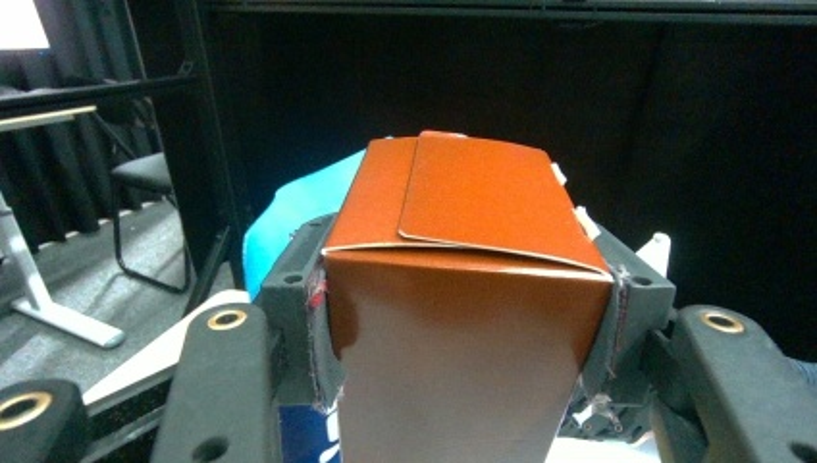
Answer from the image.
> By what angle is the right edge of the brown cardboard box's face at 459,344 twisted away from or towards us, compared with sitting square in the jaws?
3 deg towards us
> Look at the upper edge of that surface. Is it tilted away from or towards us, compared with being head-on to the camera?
towards us
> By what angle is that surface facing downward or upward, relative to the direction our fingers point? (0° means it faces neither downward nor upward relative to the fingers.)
10 deg downward
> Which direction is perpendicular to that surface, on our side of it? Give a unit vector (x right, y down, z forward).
(-0.05, 0.46, -0.88)
